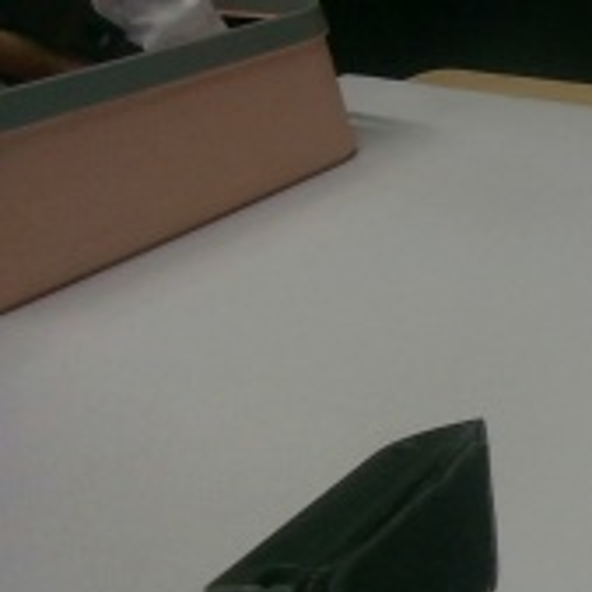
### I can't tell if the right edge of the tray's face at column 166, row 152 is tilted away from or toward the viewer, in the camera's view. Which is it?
Away.

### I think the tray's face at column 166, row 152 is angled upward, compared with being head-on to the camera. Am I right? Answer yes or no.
No.

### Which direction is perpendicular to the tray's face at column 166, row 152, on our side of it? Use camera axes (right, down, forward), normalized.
x=0.57, y=0.25, z=-0.78

